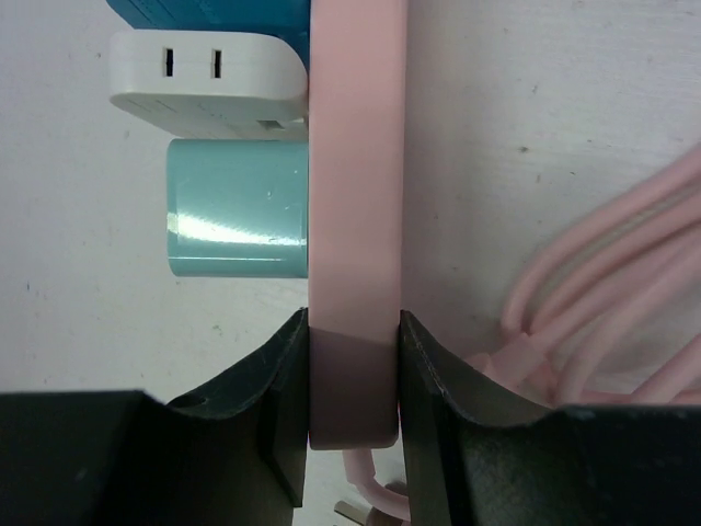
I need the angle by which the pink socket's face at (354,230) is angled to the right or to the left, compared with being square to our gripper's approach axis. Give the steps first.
Normal (right, down, forward): [-0.02, 0.09, -1.00]
Fingers: [0.01, -0.76, 0.65]
Result: 0°
